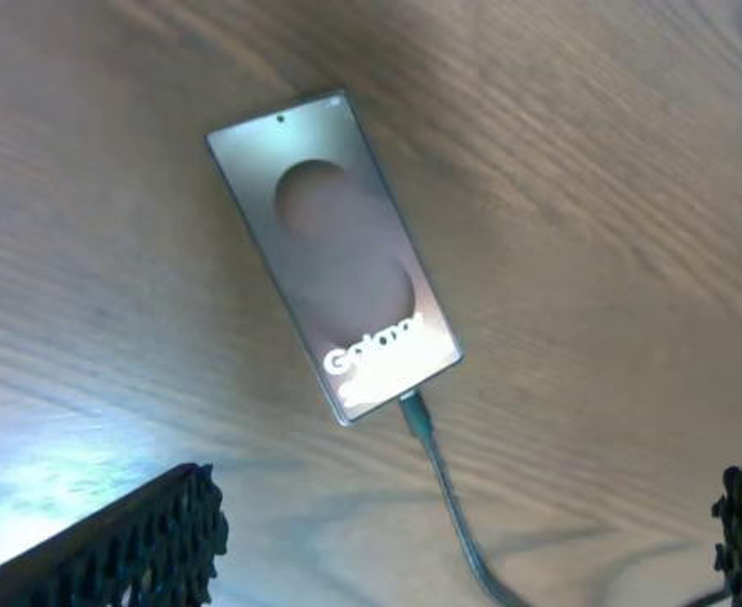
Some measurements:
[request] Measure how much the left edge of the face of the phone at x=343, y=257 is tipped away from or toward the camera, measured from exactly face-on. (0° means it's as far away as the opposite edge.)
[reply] toward the camera by 11°
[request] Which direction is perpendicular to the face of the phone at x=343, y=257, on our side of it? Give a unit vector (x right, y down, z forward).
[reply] x=0.24, y=-0.02, z=-0.97
